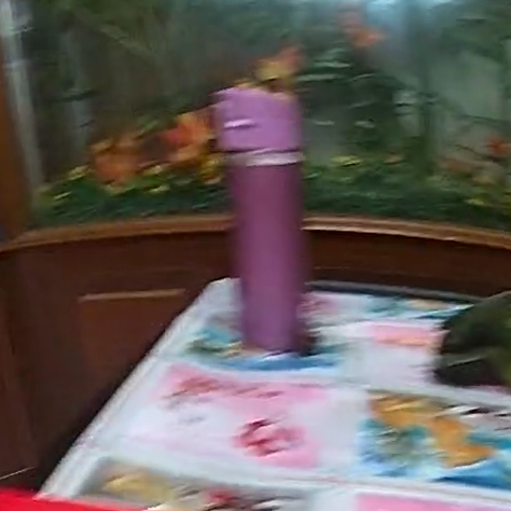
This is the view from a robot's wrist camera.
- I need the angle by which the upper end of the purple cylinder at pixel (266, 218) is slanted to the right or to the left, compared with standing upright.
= left by 3 deg
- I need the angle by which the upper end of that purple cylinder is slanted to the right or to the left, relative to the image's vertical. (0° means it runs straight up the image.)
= left by 4 deg
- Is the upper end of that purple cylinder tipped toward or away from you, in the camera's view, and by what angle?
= toward by 10 deg
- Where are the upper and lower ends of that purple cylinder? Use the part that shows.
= (255, 87) and (273, 351)
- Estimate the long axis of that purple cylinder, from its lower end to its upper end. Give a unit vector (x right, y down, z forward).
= x=-0.04, y=-0.98, z=-0.22
